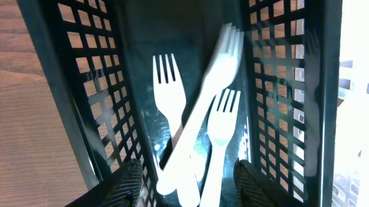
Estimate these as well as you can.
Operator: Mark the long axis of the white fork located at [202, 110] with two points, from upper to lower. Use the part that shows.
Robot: [241, 28] and [162, 191]
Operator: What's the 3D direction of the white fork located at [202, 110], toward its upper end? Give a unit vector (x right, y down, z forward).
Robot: [0.40, -0.88, -0.24]
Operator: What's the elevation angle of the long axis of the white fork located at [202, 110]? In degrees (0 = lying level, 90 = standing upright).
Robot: 0 degrees
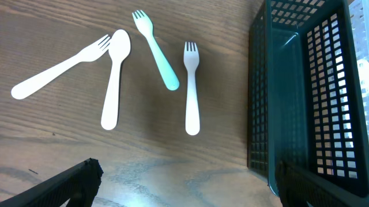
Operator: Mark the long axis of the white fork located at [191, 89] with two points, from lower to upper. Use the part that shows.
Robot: [192, 135] and [191, 42]
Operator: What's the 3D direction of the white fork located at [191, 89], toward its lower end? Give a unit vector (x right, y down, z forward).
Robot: [0.01, 0.98, -0.21]
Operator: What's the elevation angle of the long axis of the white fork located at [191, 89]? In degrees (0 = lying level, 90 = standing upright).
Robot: 1 degree
